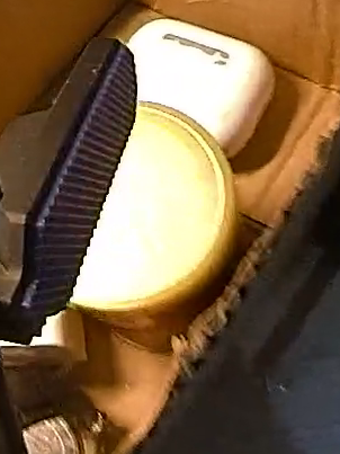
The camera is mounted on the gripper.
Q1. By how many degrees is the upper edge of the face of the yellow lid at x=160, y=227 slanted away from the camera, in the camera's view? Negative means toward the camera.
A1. 20

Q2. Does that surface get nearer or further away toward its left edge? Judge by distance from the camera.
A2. Further away.

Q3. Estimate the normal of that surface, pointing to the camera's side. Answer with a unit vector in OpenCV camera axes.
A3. [-0.20, -0.33, -0.92]

